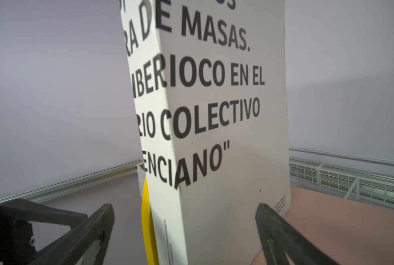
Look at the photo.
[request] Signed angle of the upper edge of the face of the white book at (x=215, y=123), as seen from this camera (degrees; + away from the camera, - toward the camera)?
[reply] -1
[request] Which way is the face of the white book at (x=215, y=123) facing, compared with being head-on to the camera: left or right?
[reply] Right
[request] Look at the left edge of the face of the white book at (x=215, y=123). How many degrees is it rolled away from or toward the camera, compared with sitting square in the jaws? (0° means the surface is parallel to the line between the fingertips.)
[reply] 37° toward
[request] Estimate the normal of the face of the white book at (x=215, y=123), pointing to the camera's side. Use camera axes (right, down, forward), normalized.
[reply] x=0.67, y=0.05, z=-0.74
